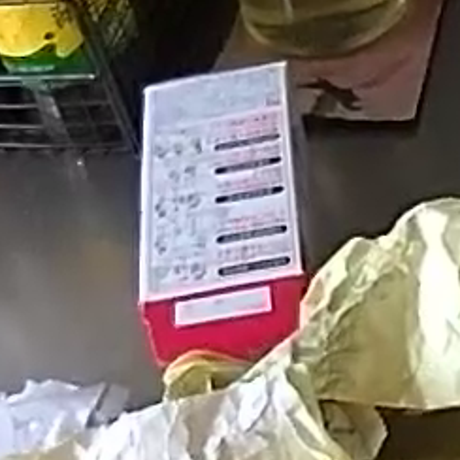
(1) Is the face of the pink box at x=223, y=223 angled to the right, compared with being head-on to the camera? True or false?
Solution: false
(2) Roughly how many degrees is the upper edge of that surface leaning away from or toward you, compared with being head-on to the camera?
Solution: 42 deg away
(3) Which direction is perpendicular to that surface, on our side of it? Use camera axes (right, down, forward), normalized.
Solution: (-0.23, -0.64, -0.73)
